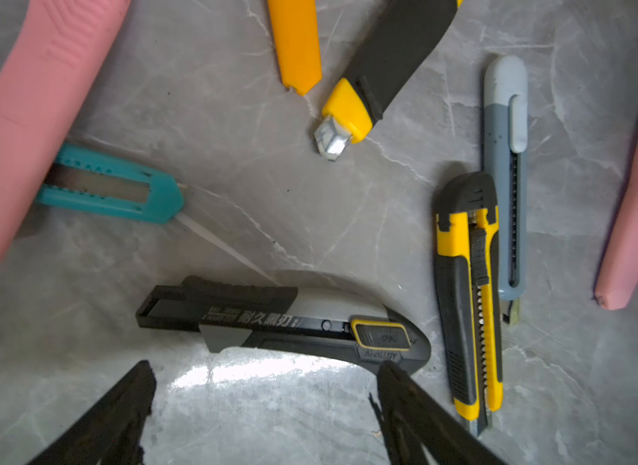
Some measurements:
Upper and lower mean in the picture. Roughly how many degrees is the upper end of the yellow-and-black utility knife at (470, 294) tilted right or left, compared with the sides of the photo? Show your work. Ends: upper (463, 173); lower (478, 435)
Result: left by 3 deg
